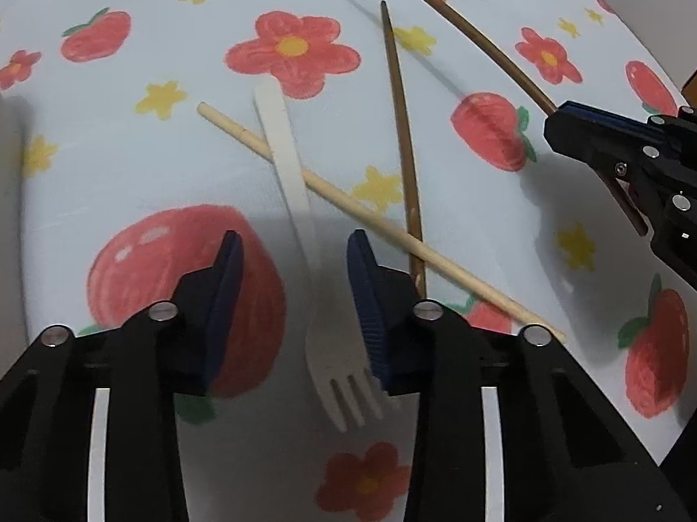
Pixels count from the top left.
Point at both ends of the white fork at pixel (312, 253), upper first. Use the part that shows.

(265, 76) and (360, 427)

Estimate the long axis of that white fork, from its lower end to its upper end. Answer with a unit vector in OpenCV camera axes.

x=-0.28, y=-0.93, z=0.21

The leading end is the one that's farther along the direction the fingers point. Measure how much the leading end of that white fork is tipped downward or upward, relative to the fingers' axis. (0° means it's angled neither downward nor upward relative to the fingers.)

42 degrees up

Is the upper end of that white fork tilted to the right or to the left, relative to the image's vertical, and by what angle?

15 degrees left

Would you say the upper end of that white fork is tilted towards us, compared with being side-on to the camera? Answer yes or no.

no

